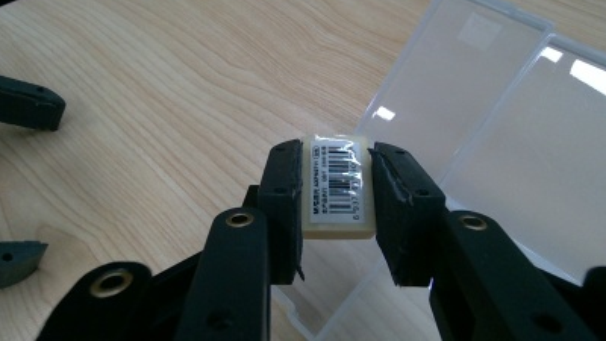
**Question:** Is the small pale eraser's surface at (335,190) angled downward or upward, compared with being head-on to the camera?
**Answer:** Upward

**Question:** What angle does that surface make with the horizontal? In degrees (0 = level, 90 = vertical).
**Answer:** 7 degrees

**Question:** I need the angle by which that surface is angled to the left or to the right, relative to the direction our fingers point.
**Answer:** To the right by 4 degrees

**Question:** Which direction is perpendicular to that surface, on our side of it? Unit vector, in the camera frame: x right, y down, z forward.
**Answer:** [0.03, -0.43, -0.90]

